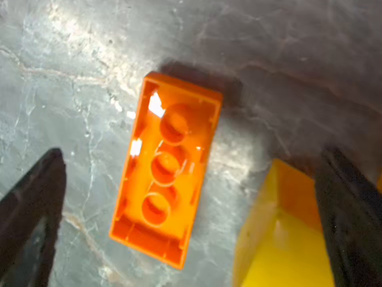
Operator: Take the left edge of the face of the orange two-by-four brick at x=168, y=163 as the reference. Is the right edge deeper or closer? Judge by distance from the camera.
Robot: closer
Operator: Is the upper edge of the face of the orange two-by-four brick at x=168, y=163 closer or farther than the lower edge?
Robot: closer
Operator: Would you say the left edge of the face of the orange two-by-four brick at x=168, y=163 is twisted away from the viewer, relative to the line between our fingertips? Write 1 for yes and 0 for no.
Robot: 1
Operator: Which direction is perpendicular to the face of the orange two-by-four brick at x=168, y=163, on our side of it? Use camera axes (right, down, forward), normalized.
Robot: x=-0.18, y=0.43, z=-0.89
